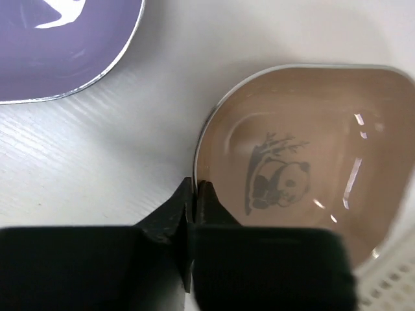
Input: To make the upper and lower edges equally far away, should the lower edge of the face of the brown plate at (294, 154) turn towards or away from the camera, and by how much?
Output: turn it towards the camera by 21 degrees
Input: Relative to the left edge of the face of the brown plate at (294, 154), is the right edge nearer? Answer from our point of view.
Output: no
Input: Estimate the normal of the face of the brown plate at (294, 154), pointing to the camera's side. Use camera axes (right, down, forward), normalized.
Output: (0.17, 0.31, -0.93)
